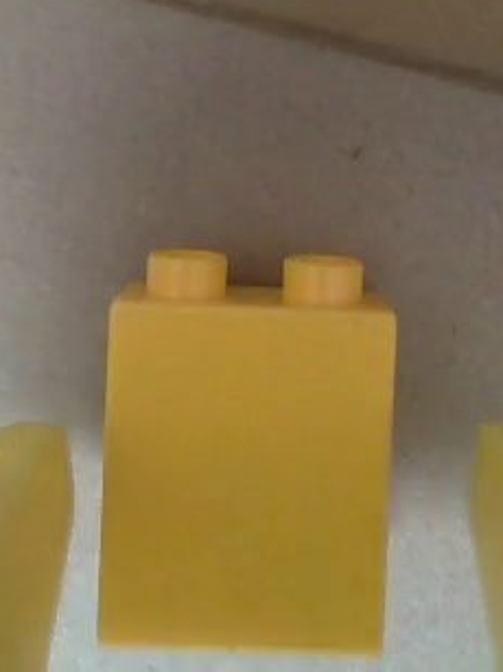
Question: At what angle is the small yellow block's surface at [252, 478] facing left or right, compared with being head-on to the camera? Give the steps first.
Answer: Normal (right, down, forward): [0.01, 0.13, -0.99]
Result: Right by 1 deg.

